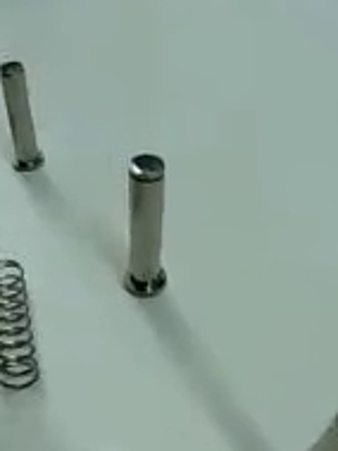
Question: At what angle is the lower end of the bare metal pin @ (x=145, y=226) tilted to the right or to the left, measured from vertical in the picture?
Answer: 0°

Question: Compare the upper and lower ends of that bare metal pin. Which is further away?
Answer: Lower

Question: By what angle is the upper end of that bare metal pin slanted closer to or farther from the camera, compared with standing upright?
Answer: Closer by 1°

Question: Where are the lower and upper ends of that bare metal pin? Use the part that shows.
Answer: (x=145, y=297) and (x=146, y=156)

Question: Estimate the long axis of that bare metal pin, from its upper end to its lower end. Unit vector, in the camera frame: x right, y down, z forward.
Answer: (-0.04, 0.72, 0.69)

